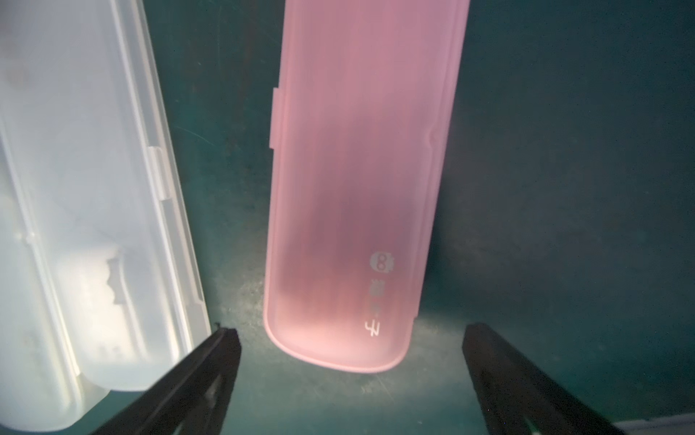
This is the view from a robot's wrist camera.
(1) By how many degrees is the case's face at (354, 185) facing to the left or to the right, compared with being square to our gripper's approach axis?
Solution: 4 degrees left
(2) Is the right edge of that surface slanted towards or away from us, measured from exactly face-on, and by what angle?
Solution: 2 degrees towards
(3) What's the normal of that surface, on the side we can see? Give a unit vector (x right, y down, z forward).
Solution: [-0.07, 0.13, -0.99]
